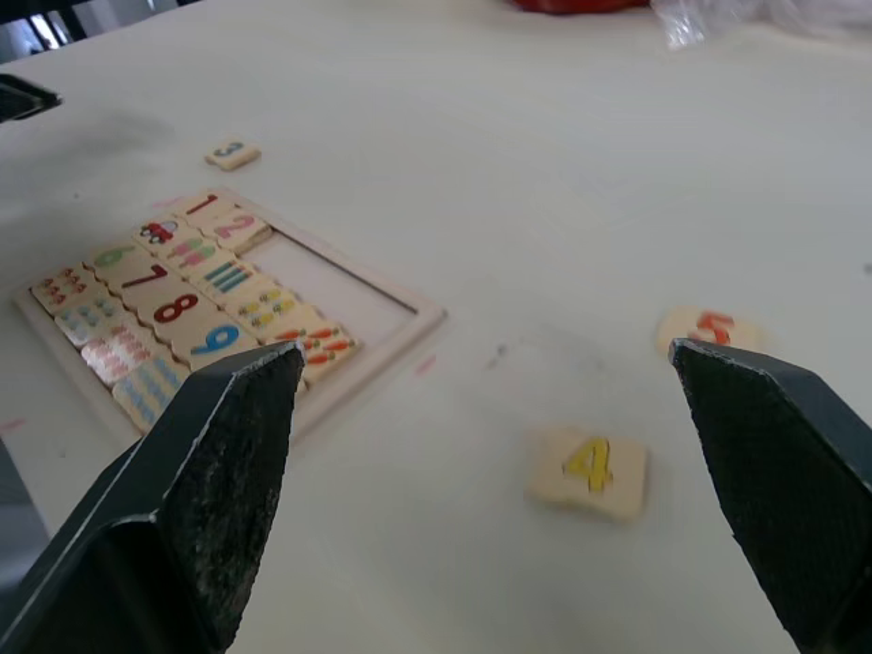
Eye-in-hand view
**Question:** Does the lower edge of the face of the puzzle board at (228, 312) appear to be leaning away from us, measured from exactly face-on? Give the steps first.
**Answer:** Normal (right, down, forward): x=-0.10, y=-0.70, z=-0.71
Result: Nope

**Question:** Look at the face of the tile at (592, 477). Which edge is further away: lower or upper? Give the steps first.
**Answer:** Normal (right, down, forward): x=-0.14, y=-0.71, z=-0.70
Result: Upper

